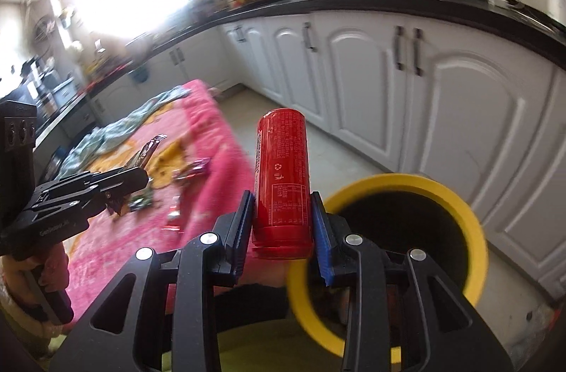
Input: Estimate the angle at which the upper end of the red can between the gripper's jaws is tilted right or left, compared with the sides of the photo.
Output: 0°
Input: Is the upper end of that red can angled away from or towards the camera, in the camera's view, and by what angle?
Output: 25° away
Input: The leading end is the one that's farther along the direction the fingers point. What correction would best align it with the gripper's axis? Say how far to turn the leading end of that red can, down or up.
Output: turn it 43° down
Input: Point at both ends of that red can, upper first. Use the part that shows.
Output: <281, 108> and <281, 259>
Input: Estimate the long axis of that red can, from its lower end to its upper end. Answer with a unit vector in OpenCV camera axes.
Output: [0.00, -0.93, 0.37]
